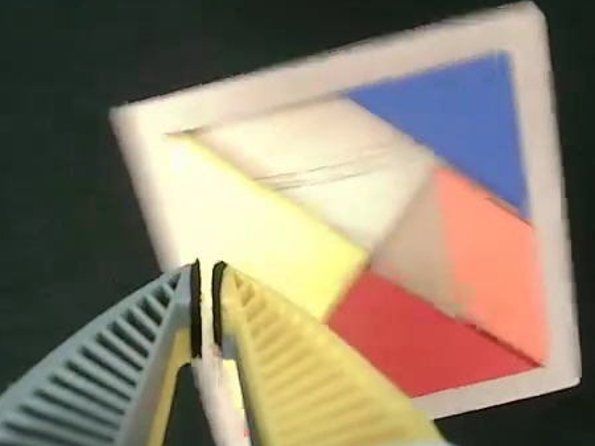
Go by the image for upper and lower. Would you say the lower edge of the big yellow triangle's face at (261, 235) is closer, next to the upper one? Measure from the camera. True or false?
false
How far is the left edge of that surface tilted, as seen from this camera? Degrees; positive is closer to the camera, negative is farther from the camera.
4
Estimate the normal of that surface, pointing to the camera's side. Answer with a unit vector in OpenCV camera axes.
x=0.13, y=0.32, z=-0.94
